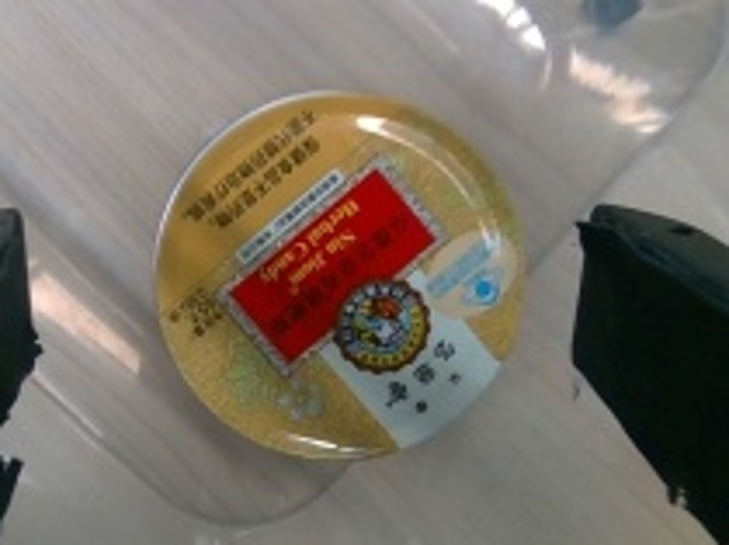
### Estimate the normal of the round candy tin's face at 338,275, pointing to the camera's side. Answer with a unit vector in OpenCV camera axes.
x=0.18, y=0.14, z=-0.97

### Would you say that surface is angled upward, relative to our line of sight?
no

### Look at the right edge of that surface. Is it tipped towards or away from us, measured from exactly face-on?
away from us

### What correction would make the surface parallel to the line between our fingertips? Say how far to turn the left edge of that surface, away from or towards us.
turn it 1° away from us

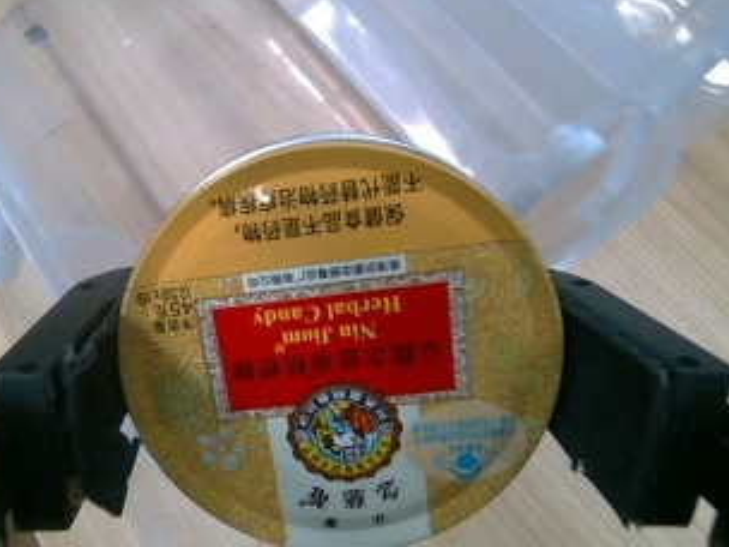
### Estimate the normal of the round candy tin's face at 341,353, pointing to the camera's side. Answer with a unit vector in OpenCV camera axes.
x=0.09, y=0.22, z=-0.97

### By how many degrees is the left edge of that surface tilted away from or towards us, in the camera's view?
3° towards us

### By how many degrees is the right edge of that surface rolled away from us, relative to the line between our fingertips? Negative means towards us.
-4

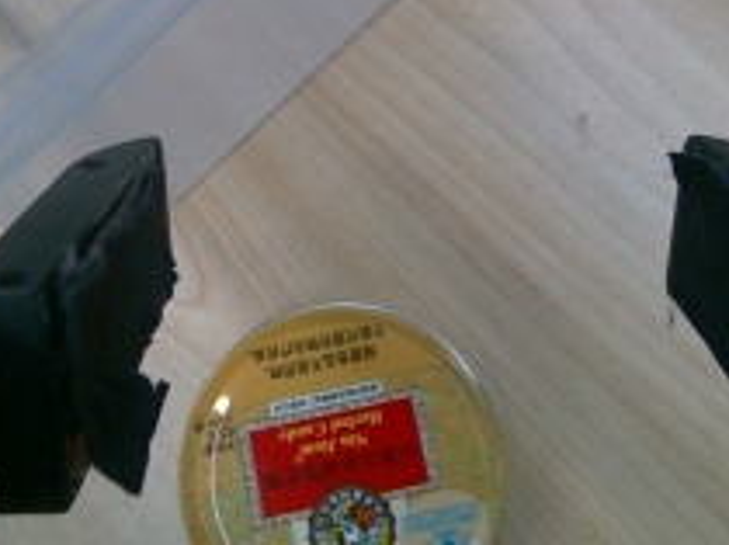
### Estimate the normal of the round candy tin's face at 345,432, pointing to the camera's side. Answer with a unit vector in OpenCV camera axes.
x=-0.02, y=-0.05, z=-1.00

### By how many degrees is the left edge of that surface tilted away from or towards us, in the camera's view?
2° away from us

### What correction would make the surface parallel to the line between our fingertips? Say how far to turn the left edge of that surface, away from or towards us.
turn it 2° towards us

